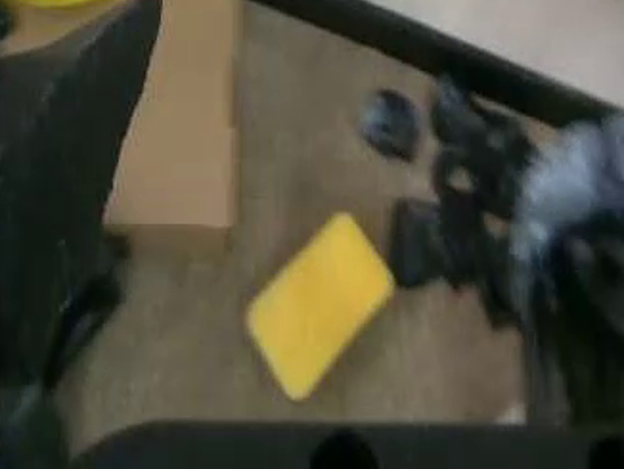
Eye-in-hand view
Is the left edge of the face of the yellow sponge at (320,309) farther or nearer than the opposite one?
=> nearer
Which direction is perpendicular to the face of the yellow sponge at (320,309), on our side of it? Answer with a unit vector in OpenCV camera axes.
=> x=0.18, y=-0.22, z=-0.96
